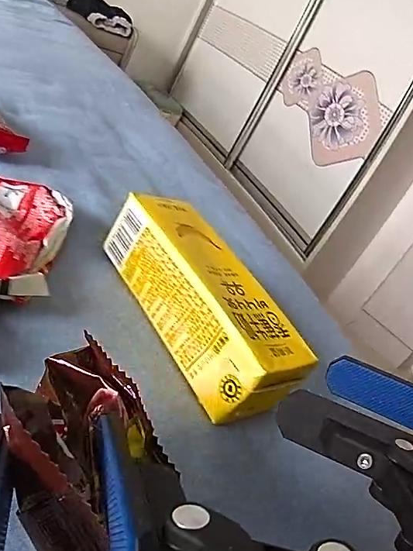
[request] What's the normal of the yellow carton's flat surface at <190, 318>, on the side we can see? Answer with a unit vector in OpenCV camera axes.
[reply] x=-0.64, y=-0.04, z=-0.76
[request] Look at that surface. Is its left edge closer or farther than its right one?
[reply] Farther
